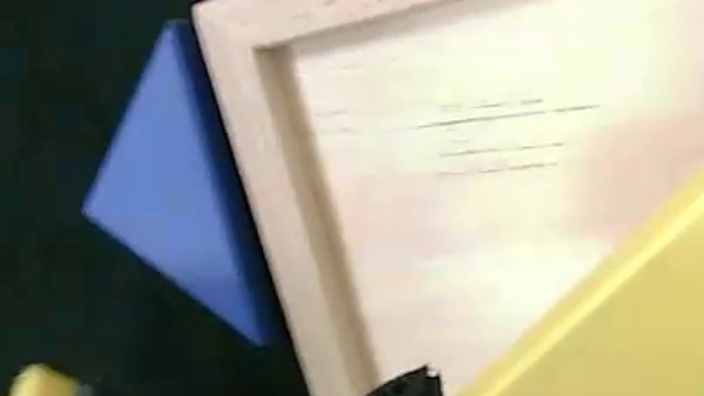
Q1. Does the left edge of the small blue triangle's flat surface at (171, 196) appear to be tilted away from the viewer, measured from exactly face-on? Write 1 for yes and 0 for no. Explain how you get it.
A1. Normal (right, down, forward): (-0.46, 0.20, -0.86)
Result: 1

